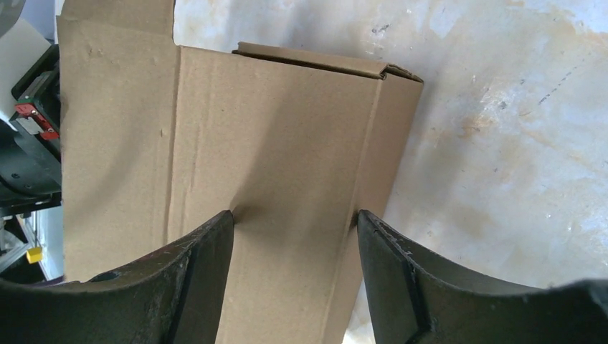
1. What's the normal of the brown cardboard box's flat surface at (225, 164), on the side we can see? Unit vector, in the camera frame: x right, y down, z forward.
x=-0.29, y=0.23, z=-0.93
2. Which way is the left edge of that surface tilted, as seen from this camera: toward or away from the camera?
Away from the camera
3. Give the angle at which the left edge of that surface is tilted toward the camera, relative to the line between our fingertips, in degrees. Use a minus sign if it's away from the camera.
-17
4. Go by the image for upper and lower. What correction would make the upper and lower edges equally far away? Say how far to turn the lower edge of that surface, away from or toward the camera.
Turn it 14° toward the camera
